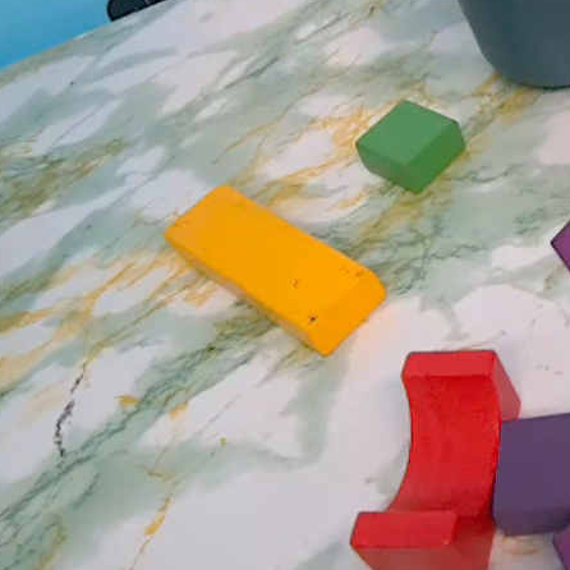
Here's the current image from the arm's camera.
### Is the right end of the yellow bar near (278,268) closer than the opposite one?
Yes.

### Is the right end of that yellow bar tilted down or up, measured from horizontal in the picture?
Down.

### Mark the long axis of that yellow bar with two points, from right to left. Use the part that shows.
(363,327) and (185,205)

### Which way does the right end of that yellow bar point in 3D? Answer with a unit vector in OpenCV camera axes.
x=0.56, y=0.40, z=-0.72

